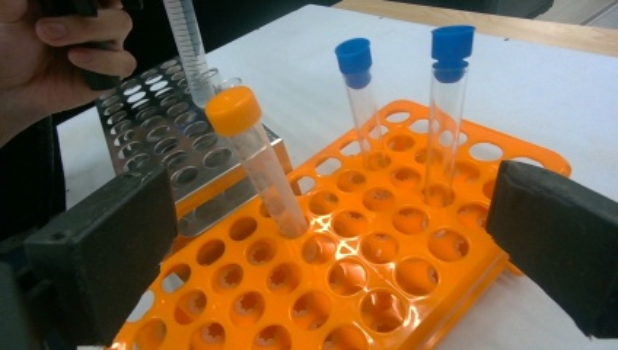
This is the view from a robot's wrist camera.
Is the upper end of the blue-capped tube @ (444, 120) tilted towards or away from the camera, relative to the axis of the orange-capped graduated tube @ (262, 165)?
Away from the camera.
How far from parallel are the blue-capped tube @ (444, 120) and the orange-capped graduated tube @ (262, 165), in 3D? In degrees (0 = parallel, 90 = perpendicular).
11°.
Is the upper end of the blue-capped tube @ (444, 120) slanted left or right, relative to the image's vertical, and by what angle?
Right by 6°.
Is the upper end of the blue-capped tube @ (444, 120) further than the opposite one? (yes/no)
No.
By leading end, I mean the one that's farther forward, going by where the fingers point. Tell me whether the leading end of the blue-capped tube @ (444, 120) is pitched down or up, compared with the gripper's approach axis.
Down.
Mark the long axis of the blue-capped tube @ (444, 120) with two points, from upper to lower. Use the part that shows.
(454, 26) and (435, 206)
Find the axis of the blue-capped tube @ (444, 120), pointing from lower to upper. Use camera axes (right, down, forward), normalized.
(-0.15, -0.80, -0.58)
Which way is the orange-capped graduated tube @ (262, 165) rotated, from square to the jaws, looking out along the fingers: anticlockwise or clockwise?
Anticlockwise.
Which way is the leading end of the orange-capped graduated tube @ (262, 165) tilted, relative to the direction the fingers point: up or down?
Down.
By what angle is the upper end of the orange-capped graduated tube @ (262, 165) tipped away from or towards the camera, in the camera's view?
Towards the camera by 41°.
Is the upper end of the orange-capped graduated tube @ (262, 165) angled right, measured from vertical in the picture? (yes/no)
No.
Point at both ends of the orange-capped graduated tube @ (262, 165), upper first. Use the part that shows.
(223, 91) and (300, 235)
